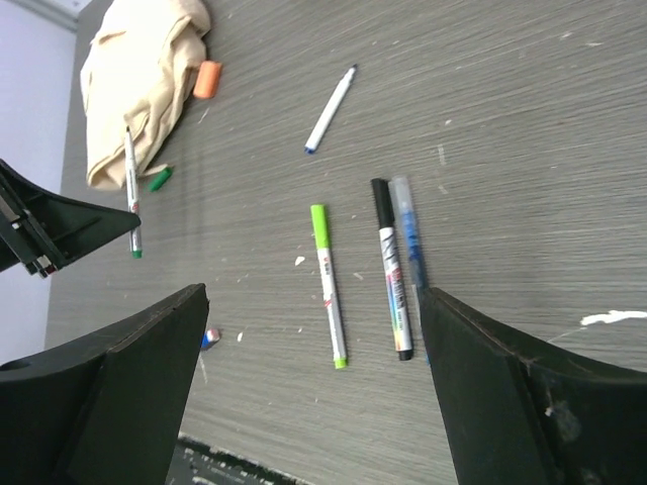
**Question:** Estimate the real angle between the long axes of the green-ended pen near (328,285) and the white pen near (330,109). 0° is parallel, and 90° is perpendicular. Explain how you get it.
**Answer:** Ends: upper (316,204); lower (342,368)
Axis, lower to upper (right, down, forward): [-0.15, -0.96, 0.22]
Other ends: upper (355,63); lower (306,153)
Other axis, lower to upper: [0.49, -0.84, -0.21]
Result: 46 degrees

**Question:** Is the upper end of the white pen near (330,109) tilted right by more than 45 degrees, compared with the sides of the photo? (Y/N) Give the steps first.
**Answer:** Ends: upper (355,63); lower (306,153)
Result: N

